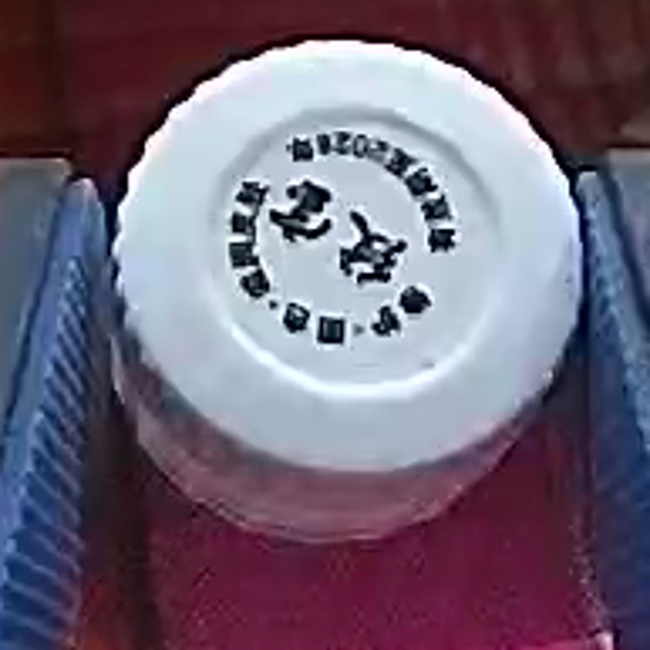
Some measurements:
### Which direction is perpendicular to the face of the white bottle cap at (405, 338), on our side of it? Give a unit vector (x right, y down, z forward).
x=0.12, y=-0.34, z=-0.93

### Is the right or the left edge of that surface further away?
The right edge.

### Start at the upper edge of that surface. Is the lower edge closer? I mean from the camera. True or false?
True.

